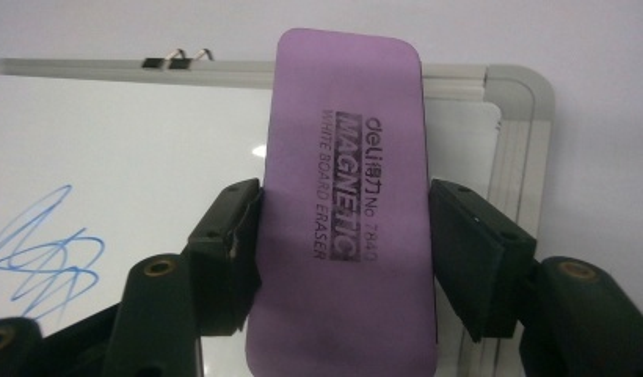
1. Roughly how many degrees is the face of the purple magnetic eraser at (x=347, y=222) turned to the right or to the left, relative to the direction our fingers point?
left by 1°
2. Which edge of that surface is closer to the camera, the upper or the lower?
lower
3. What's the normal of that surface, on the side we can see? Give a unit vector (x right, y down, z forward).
(0.03, -0.28, -0.96)
